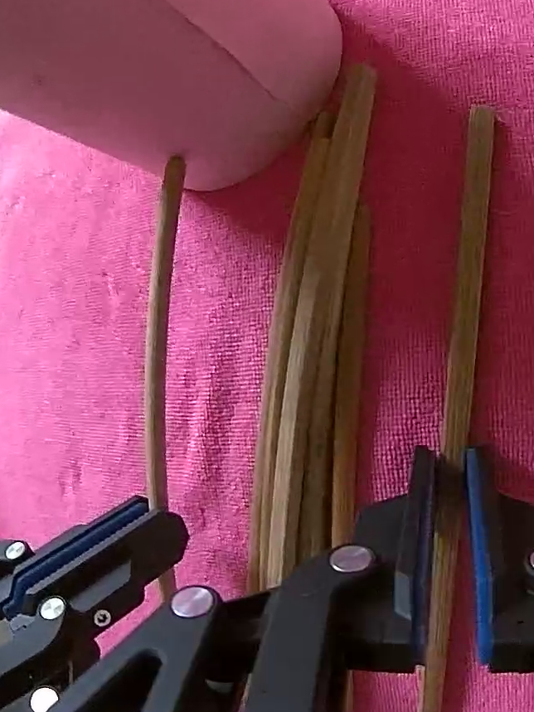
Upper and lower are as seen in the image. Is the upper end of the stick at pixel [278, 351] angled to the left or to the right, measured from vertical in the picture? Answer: right
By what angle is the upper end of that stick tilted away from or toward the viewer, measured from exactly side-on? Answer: toward by 4°
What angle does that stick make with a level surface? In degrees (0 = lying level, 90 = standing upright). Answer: 2°
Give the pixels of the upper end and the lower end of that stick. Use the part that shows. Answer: [326, 112] and [256, 593]
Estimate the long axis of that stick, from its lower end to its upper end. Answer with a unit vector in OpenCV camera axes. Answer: x=0.15, y=-0.99, z=-0.07
